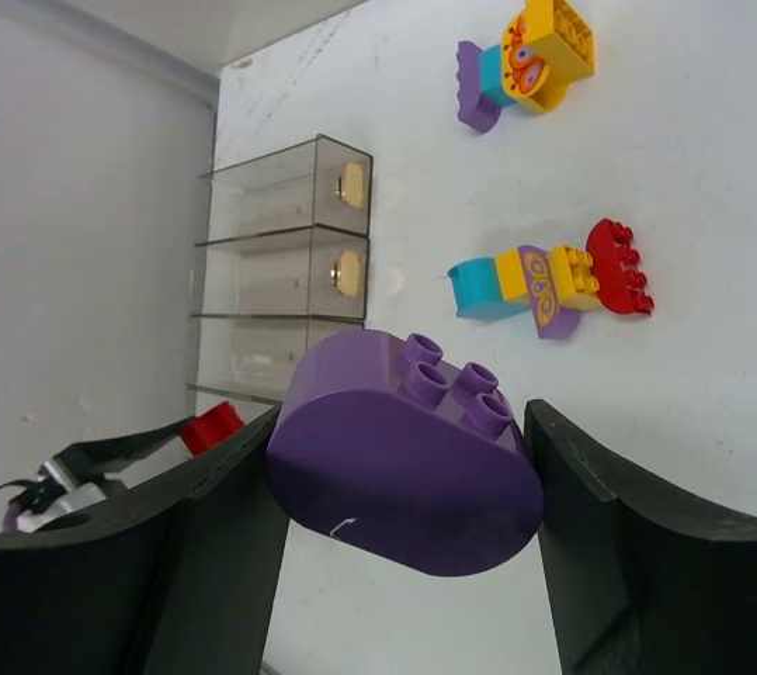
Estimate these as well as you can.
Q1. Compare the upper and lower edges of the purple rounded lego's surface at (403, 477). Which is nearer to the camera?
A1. The upper edge

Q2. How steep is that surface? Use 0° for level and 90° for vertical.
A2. 49°

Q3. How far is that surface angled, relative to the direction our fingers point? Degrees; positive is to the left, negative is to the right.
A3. -5

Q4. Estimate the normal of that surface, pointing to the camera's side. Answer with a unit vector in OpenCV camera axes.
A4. [-0.02, 0.36, -0.93]

